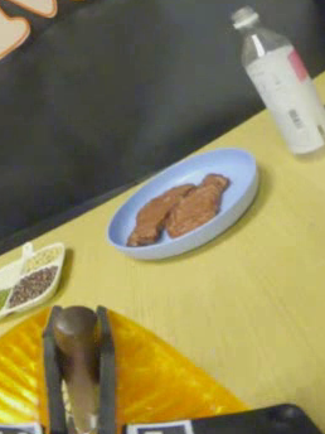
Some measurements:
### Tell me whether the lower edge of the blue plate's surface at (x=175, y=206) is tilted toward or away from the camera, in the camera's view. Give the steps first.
Normal (right, down, forward): x=-0.52, y=-0.73, z=-0.45
Result: Toward.

